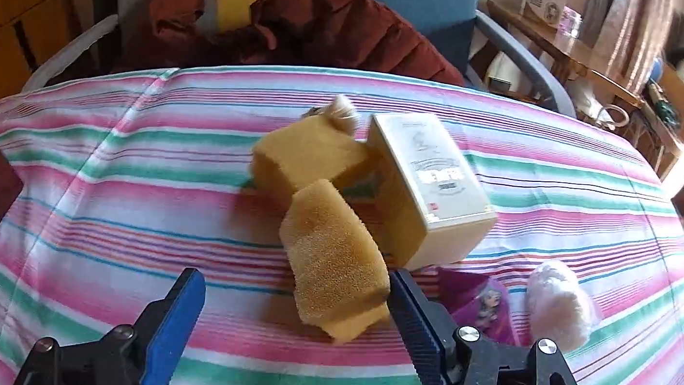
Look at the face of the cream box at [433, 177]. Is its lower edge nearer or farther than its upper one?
nearer
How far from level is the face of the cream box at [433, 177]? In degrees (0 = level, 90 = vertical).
0 degrees
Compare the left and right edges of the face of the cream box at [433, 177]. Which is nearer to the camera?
the left edge
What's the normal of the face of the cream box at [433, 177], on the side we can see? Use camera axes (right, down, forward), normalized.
(0.11, -0.64, -0.76)
